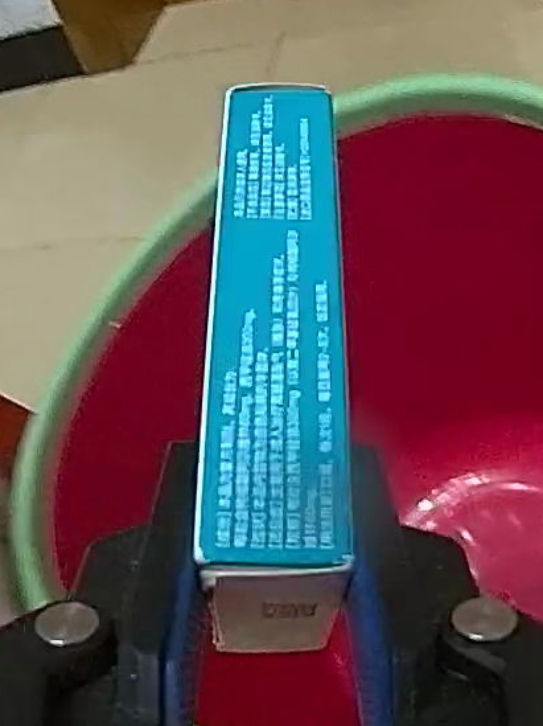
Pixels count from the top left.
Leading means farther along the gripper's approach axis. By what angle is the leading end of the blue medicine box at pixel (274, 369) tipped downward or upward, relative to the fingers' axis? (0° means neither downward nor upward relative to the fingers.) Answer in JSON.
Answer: {"direction": "up", "degrees": 37}
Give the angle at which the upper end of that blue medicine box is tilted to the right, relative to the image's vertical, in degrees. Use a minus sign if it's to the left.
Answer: 0
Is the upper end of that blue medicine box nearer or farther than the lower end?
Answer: farther
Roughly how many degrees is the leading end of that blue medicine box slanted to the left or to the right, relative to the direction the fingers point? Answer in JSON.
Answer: {"direction": "none", "degrees": 0}
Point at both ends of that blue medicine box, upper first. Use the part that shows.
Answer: (273, 85) and (275, 651)
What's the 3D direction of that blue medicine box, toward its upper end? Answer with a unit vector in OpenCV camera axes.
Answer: x=0.00, y=-0.85, z=0.52
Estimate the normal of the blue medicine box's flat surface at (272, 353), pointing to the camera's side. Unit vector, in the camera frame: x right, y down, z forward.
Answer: x=0.02, y=-0.52, z=-0.85
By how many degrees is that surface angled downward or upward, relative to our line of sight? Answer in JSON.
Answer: {"direction": "up", "degrees": 32}
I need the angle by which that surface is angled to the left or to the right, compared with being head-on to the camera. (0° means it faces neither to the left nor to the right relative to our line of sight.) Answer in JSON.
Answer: {"direction": "right", "degrees": 1}
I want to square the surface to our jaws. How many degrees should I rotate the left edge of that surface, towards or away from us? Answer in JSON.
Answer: {"turn": "away", "degrees": 1}
